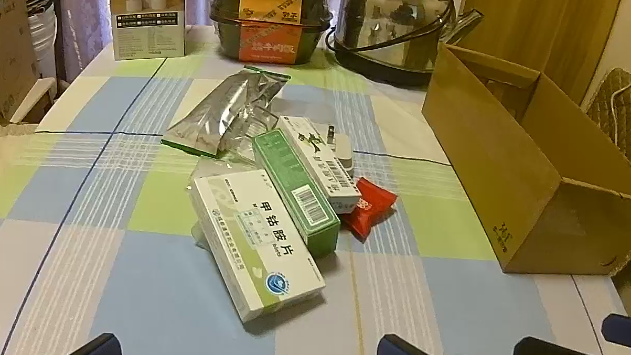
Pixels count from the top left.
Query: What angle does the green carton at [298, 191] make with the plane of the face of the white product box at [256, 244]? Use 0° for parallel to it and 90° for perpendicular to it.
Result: 4°
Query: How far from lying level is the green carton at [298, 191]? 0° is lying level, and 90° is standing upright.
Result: 12°
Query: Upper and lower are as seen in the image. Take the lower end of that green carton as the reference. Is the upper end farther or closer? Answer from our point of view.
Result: Farther
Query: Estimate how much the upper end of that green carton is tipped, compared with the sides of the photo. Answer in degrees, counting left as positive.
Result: 30
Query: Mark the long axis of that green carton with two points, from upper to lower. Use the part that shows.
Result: [262, 132] and [332, 251]
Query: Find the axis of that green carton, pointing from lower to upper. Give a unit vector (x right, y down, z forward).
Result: x=-0.47, y=-0.75, z=0.47
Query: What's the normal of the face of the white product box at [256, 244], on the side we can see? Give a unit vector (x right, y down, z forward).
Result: x=0.45, y=-0.60, z=-0.66
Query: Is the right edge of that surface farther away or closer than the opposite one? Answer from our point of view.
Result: Farther away
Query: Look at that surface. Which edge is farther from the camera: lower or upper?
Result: Upper
